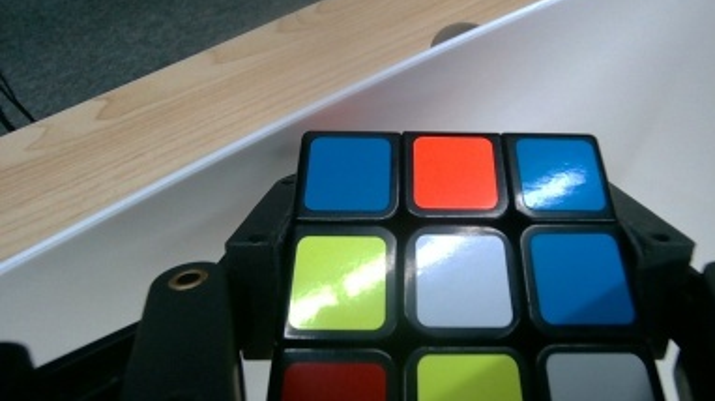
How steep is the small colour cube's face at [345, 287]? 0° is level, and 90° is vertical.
11°
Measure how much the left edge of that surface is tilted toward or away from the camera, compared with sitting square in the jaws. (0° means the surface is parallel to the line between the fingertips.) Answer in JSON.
{"direction": "toward", "degrees": 1}
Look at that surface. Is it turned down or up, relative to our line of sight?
Up
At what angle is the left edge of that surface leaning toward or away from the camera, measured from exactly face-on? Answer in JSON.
{"direction": "away", "degrees": 6}
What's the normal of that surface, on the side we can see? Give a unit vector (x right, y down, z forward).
x=-0.07, y=-0.45, z=-0.89
